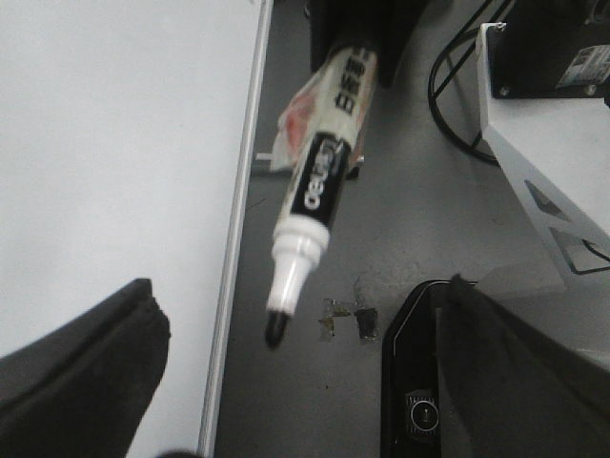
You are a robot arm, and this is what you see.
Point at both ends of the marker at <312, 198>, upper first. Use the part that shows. <358, 46> and <268, 346>
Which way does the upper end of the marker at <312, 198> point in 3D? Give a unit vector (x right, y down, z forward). [0.26, -0.87, 0.42]
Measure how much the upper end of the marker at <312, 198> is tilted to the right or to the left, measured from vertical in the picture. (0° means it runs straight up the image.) right by 17°
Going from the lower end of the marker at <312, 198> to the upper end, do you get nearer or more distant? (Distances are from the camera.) more distant
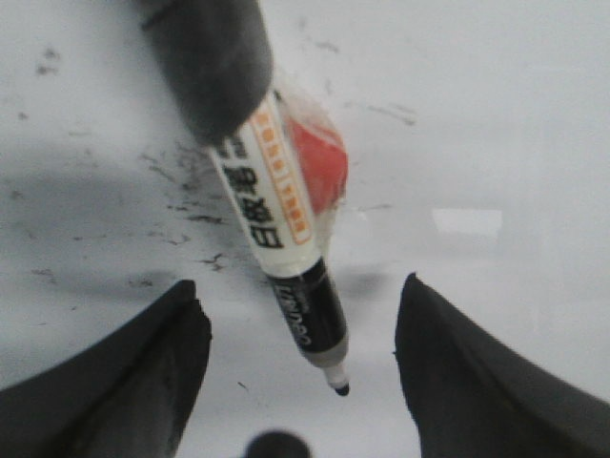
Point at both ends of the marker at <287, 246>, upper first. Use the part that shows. <232, 103> and <344, 395>
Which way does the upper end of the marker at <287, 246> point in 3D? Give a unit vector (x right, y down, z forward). [-0.26, -0.75, -0.61]
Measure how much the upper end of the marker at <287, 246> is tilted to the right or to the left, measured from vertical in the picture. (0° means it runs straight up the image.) left by 21°
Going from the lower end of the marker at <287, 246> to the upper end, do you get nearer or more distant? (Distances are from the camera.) nearer
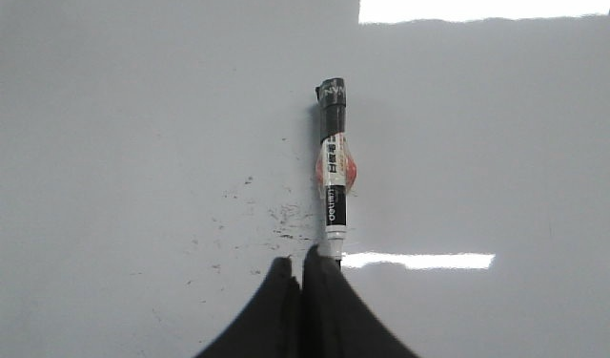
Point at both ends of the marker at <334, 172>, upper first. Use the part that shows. <332, 78> and <336, 265>
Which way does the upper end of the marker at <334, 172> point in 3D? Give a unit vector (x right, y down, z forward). [-0.01, -0.98, 0.19]
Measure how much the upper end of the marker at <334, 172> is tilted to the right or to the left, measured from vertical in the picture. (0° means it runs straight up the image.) left by 1°
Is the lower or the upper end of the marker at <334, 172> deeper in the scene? upper
